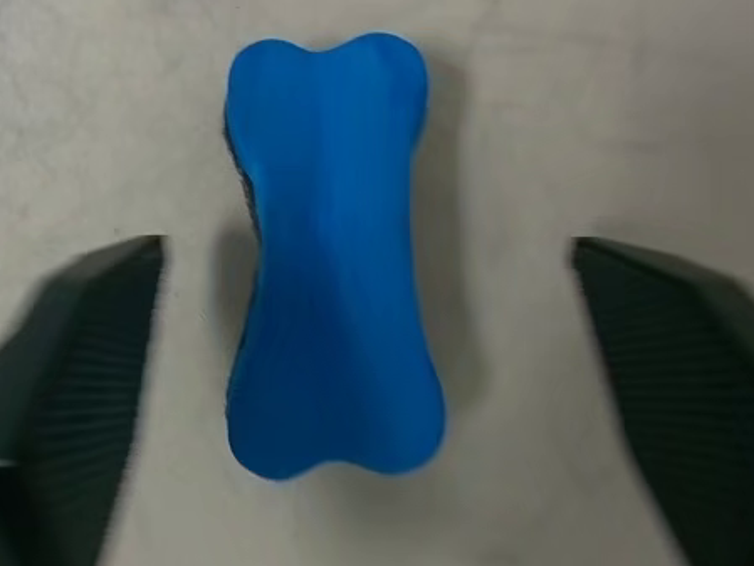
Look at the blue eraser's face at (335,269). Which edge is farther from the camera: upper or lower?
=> upper
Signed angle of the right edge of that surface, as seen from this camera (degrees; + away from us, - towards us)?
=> 3
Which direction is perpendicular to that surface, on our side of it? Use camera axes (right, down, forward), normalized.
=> (0.11, -0.15, -0.98)
